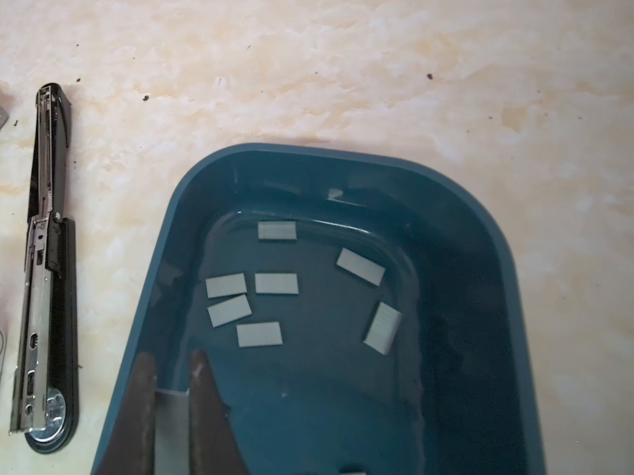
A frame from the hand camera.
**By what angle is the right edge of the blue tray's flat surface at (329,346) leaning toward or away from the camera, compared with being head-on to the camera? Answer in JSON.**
{"direction": "away", "degrees": 10}

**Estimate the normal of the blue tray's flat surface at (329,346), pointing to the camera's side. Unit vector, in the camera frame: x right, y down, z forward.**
x=0.15, y=-0.31, z=-0.94

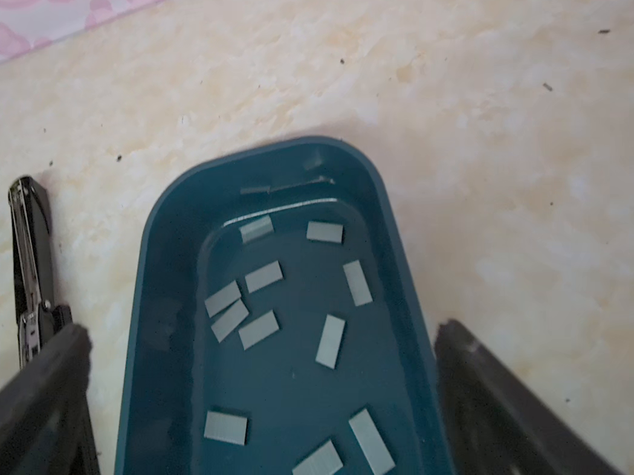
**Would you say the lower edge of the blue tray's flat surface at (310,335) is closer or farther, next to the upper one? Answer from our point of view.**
Closer.

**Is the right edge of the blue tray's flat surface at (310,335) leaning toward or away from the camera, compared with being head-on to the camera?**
Toward.

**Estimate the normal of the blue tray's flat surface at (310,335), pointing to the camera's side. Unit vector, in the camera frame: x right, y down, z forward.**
x=-0.20, y=-0.34, z=-0.92

